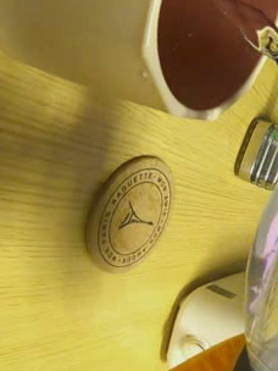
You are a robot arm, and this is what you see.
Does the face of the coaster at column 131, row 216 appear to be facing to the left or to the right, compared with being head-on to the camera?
right
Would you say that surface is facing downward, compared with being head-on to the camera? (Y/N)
Y
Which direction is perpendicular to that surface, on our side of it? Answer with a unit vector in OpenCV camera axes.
(0.74, 0.30, -0.59)
